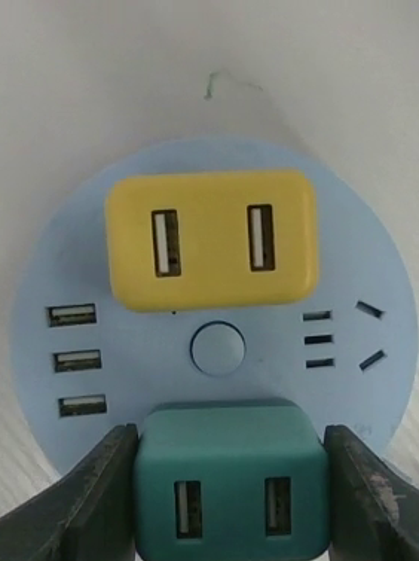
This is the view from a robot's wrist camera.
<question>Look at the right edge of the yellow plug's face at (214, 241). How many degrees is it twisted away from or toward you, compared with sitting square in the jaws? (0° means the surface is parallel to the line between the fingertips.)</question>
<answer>7° away from me.</answer>
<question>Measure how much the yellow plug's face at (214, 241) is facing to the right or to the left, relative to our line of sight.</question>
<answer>4° to the right.</answer>
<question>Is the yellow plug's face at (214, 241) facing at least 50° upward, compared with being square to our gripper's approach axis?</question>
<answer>Nope.</answer>
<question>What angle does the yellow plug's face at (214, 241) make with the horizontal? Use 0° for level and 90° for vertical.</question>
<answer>6°.</answer>
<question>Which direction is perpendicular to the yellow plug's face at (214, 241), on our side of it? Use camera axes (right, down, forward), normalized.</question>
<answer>[0.07, 0.04, -1.00]</answer>
